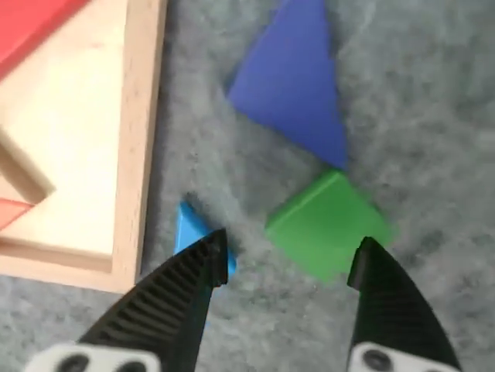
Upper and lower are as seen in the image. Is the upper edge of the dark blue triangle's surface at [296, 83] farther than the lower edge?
Nope

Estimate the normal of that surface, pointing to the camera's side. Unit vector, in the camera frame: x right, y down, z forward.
x=0.02, y=0.42, z=-0.91

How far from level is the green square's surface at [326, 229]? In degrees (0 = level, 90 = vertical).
2 deg

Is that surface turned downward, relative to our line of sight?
Yep

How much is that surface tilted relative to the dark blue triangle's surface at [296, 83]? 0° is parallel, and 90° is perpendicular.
1 deg

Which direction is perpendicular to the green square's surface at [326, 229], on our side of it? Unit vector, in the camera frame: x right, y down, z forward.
x=0.00, y=0.41, z=-0.91

